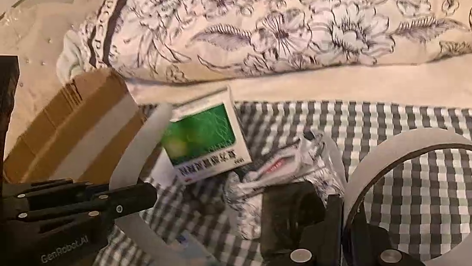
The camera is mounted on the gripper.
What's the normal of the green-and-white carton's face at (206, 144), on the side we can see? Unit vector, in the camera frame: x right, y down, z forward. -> [0.05, 0.38, -0.92]
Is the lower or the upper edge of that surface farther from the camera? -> The lower edge
